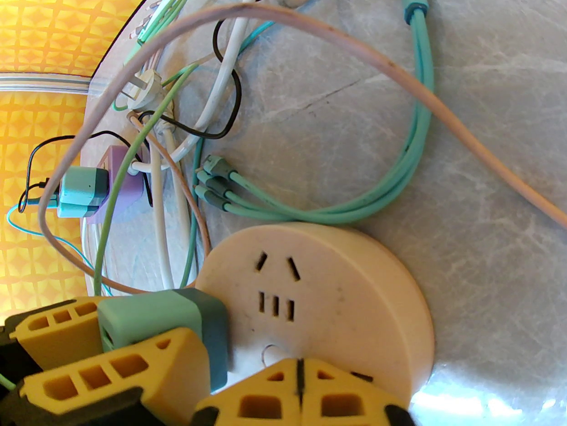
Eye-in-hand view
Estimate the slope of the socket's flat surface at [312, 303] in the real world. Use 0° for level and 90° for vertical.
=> 3 degrees
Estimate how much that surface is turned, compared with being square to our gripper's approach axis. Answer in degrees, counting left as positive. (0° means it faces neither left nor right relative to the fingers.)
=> 41
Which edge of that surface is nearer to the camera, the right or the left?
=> right
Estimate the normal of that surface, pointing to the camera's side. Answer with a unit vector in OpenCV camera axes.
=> [-0.64, 0.01, -0.77]
